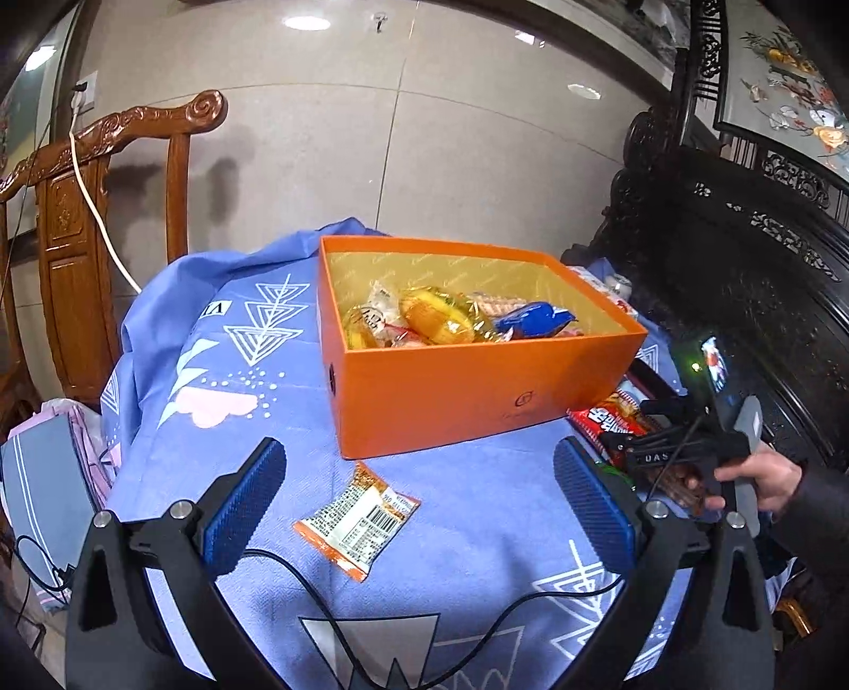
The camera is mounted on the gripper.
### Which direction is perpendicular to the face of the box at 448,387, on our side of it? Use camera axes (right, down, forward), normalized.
[0.33, 0.61, -0.72]

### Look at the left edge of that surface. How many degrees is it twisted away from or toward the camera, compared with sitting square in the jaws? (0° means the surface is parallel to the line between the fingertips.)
18° toward the camera

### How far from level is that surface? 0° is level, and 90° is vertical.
89°

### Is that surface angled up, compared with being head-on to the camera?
no

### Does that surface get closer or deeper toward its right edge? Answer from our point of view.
deeper

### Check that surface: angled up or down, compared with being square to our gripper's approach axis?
down

